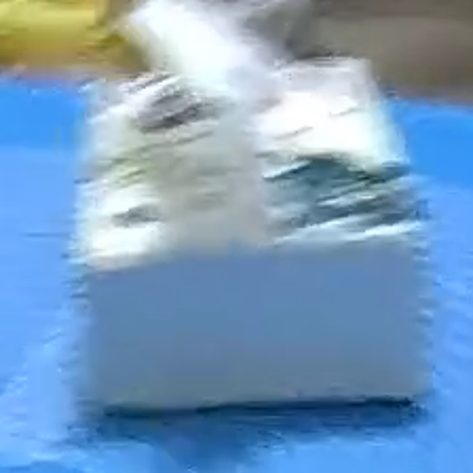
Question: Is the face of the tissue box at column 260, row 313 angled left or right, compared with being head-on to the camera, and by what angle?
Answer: right by 4 degrees

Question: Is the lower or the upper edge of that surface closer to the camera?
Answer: upper

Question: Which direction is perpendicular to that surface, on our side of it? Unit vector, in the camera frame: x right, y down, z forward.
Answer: x=0.05, y=0.37, z=-0.93

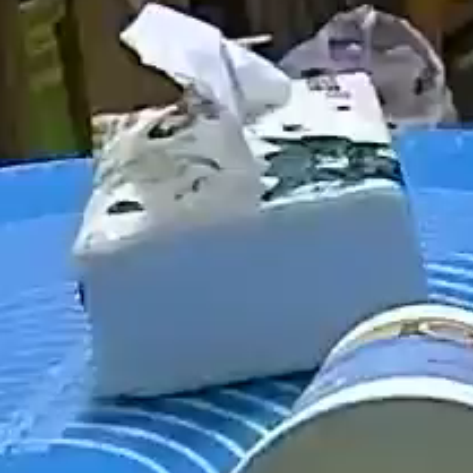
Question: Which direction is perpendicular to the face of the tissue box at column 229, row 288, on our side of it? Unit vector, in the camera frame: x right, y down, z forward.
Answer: x=-0.02, y=0.26, z=-0.97

